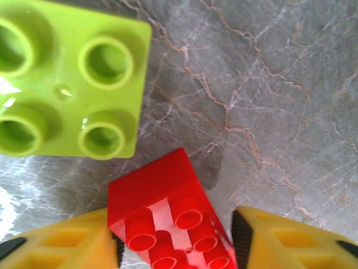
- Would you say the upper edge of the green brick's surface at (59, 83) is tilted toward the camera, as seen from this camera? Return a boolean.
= True
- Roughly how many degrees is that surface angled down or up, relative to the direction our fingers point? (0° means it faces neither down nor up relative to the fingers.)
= 3 deg down.
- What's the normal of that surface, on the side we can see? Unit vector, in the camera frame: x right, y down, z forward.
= (0.25, 0.46, -0.85)
